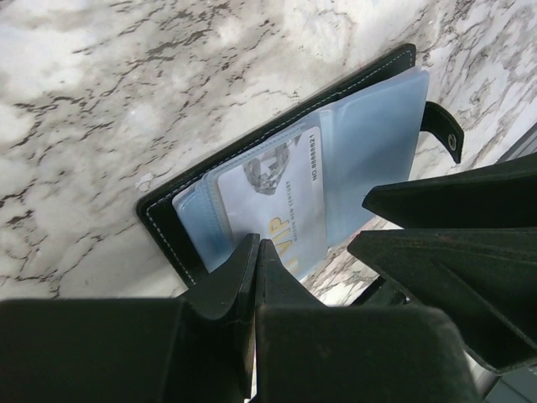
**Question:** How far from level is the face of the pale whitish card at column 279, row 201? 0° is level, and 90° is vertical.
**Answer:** 3 deg.

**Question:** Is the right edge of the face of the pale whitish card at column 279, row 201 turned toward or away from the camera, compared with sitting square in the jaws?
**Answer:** Away.

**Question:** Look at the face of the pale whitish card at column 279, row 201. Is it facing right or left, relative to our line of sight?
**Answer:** Right.

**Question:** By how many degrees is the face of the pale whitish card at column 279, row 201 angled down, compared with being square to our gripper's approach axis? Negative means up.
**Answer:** -18

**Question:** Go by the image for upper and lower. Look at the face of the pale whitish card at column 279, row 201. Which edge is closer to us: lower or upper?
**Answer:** Upper.

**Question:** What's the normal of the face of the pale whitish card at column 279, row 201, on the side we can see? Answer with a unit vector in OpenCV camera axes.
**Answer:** x=0.58, y=0.42, z=-0.70

